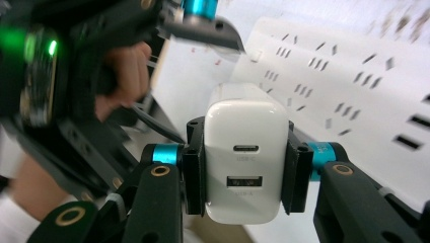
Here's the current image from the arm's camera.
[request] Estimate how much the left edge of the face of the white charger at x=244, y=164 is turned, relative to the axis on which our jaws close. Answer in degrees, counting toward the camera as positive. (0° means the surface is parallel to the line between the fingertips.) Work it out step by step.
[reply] Normal (right, down, forward): [-0.04, 0.27, -0.96]
Line between the fingertips: [1.00, 0.01, 0.01]
Result: -3
